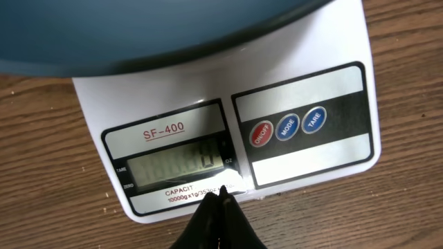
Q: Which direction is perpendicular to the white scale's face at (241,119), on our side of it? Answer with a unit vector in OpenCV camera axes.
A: x=-0.01, y=0.23, z=-0.97
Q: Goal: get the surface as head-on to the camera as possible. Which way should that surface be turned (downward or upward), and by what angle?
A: Turn it 12° upward
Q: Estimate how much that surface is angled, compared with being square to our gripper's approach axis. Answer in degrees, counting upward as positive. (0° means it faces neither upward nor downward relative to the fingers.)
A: 13
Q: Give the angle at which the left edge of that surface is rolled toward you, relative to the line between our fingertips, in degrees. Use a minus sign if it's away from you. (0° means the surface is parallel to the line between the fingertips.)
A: 0
